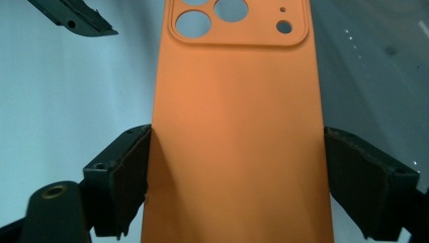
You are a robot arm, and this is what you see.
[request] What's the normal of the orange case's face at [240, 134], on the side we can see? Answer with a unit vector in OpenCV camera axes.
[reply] (0.00, -0.24, -0.97)
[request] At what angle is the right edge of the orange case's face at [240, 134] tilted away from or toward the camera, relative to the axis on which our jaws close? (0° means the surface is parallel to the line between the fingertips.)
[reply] 0°.
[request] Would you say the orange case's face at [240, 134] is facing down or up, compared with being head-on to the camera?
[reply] Up.
